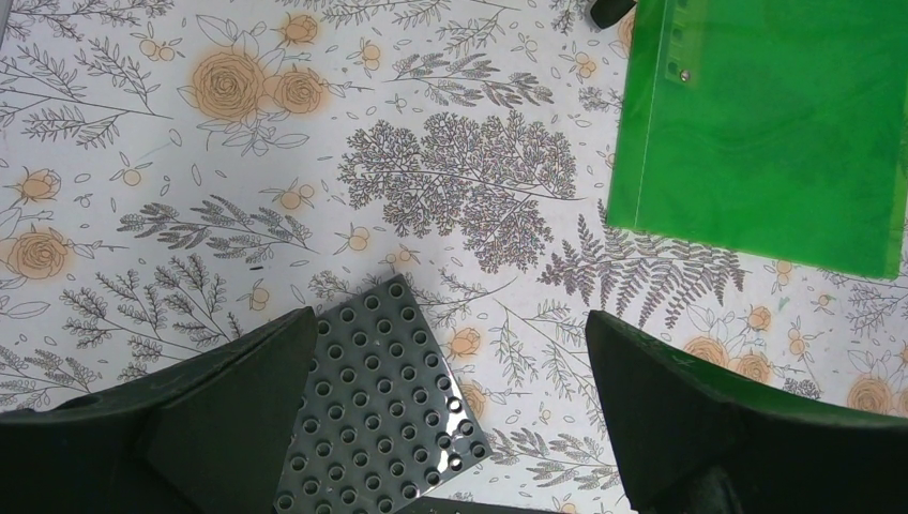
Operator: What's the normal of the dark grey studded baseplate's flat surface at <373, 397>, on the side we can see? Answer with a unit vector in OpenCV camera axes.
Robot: x=0.18, y=-0.03, z=-0.98
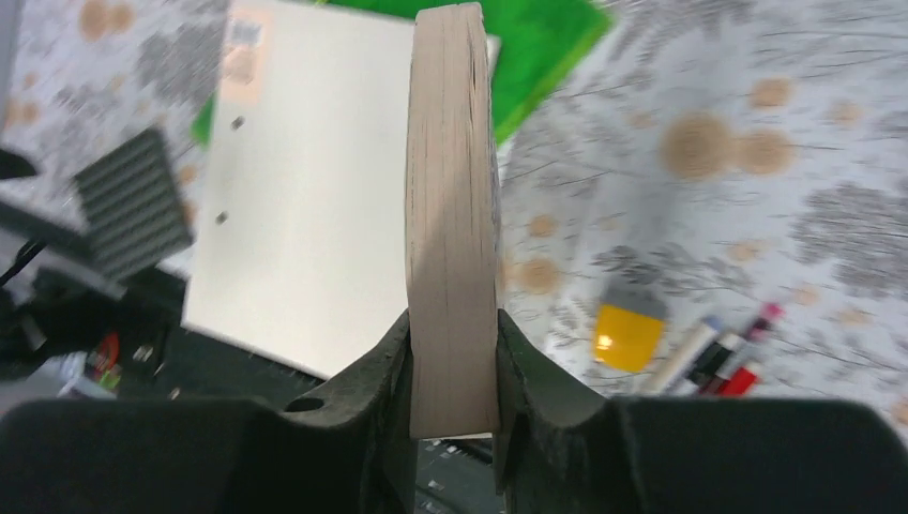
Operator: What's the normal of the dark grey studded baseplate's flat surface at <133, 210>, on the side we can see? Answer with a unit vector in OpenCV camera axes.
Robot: x=-0.30, y=0.04, z=-0.95
